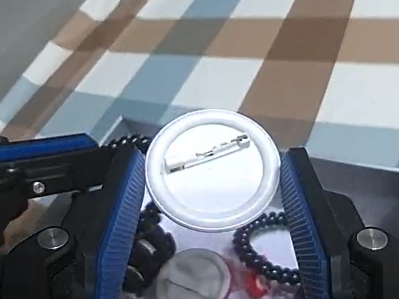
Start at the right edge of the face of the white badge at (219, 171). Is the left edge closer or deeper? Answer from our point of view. deeper
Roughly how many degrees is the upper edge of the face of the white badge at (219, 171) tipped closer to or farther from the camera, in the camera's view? 22 degrees farther from the camera
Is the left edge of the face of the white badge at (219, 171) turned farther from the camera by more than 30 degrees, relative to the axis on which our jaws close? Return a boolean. false
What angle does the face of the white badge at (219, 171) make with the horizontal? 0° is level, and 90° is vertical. 16 degrees
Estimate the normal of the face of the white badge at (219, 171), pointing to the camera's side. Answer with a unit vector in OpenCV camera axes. [-0.25, -0.41, -0.88]
